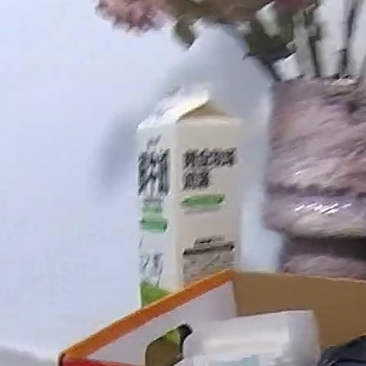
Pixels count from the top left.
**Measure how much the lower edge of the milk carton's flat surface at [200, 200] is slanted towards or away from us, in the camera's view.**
4° away from us

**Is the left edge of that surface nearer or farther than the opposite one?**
nearer

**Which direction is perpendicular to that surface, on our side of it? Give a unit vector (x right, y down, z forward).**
x=0.48, y=0.03, z=-0.88

